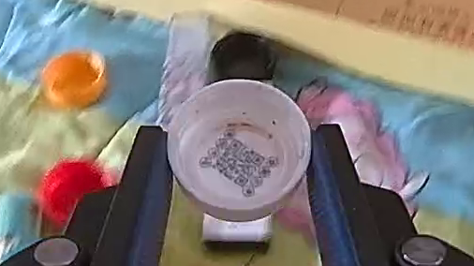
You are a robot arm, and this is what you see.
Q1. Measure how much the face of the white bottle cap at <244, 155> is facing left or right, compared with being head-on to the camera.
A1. Left by 7°.

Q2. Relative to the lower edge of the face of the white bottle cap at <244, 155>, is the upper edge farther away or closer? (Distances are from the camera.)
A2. Farther away.

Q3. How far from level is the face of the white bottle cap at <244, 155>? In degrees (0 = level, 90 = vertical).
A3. 17°.

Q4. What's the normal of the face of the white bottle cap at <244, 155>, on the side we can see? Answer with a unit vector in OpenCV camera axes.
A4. x=-0.12, y=-0.33, z=-0.93

